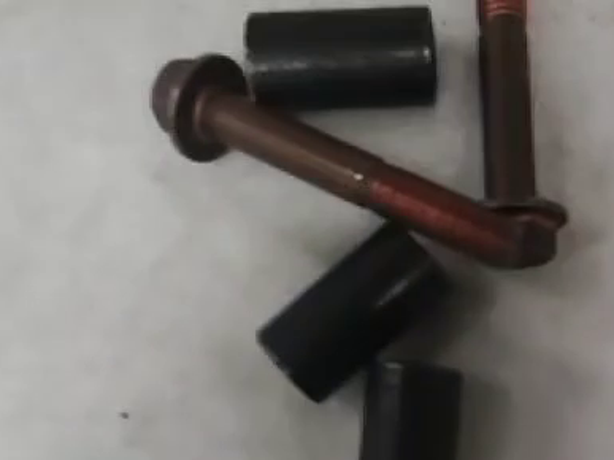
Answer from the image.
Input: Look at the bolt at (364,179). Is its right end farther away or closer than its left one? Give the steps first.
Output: Ends: right (548,265); left (155,82)
Axis, left to right (right, down, forward): (0.82, 0.39, -0.42)
Result: Closer
